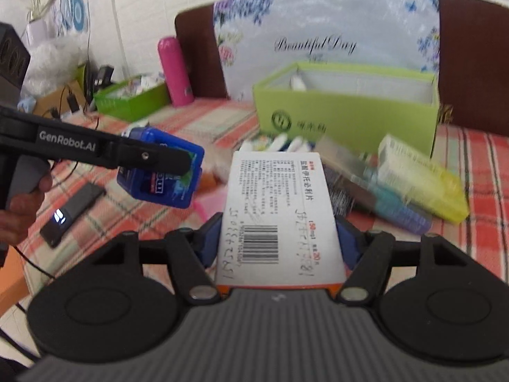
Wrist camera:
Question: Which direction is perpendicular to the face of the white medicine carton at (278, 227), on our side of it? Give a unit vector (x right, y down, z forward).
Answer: (-0.06, -0.67, -0.74)

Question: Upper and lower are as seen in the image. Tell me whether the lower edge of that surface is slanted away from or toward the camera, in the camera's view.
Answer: Toward

